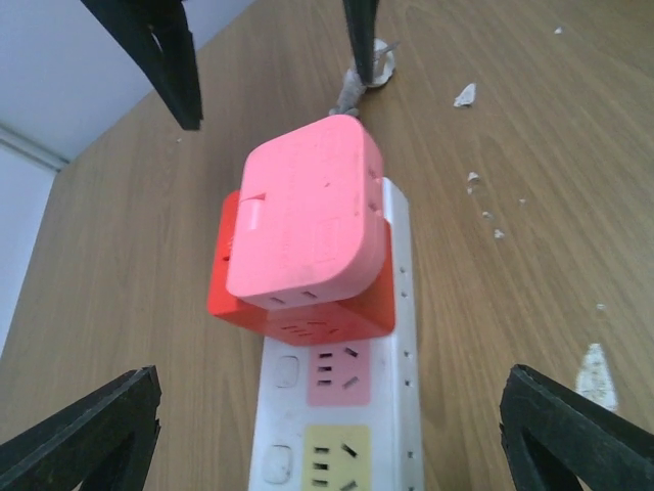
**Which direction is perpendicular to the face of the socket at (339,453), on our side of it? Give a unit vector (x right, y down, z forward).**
[-0.53, -0.40, -0.74]

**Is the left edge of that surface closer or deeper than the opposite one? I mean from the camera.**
deeper

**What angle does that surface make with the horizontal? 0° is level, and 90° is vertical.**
0°

